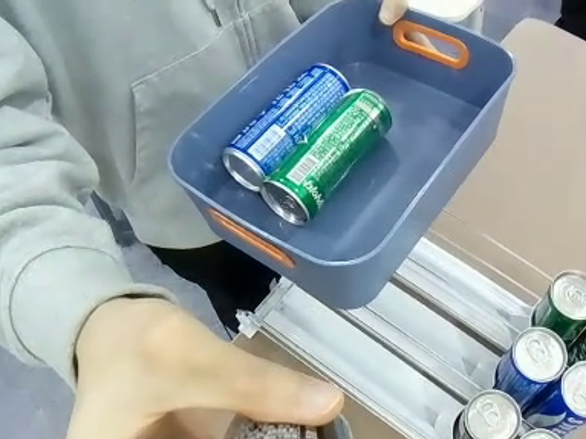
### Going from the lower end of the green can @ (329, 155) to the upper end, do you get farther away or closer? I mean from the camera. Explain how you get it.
Ends: upper (382, 98); lower (277, 214)
Axis, lower to upper (right, down, forward): x=0.60, y=-0.70, z=0.38
Result: farther away

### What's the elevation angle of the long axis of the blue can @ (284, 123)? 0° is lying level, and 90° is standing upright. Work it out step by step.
Ends: right (338, 72); left (232, 176)
Axis, left to right (right, down, forward): x=0.62, y=-0.70, z=0.36
Up: x=-0.14, y=-0.54, z=-0.83
Result: 0 degrees

